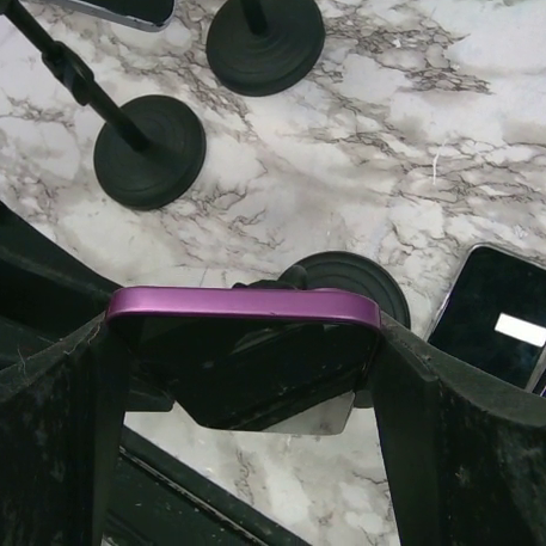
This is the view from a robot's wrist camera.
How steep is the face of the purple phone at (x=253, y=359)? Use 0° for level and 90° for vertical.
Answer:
67 degrees
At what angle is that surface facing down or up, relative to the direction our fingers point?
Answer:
5 degrees down
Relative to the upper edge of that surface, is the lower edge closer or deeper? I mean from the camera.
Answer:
Deeper
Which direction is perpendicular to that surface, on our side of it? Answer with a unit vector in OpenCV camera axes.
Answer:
x=-0.05, y=0.83, z=-0.56
